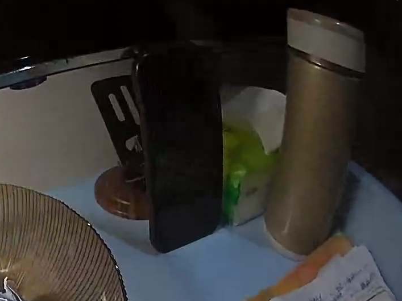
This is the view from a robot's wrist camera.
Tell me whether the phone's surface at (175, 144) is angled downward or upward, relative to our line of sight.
down
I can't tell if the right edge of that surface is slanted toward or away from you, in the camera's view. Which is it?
away
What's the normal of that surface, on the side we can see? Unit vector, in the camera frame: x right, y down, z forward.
(0.63, 0.29, -0.72)
